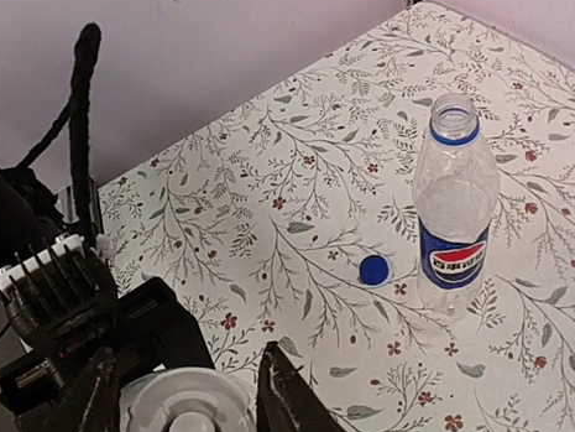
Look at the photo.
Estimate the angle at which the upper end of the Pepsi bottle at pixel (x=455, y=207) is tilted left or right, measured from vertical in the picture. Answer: 2° right
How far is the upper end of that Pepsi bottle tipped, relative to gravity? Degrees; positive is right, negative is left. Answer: 0
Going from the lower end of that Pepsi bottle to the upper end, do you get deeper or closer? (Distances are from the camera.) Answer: Closer
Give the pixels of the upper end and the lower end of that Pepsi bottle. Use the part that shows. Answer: (x=454, y=94) and (x=444, y=319)
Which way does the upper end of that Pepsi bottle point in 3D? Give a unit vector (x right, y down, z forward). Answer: [-0.25, -0.67, -0.70]
